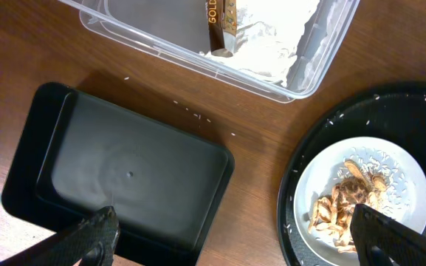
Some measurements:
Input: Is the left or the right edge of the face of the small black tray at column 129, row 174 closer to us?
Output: the right edge
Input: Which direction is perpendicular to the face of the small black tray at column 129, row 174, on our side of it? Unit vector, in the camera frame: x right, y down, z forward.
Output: x=-0.10, y=0.06, z=-0.99
